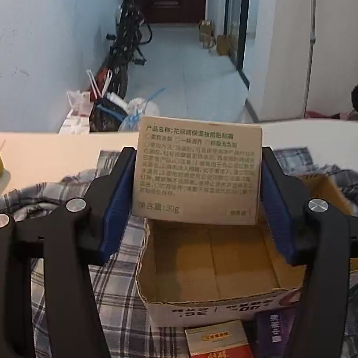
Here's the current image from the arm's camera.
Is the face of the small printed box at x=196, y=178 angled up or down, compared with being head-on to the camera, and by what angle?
Up by 2 degrees
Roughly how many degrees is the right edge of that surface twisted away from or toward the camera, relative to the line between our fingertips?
Away from the camera by 2 degrees
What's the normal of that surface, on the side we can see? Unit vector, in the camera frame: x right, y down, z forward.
(-0.02, -0.02, -1.00)
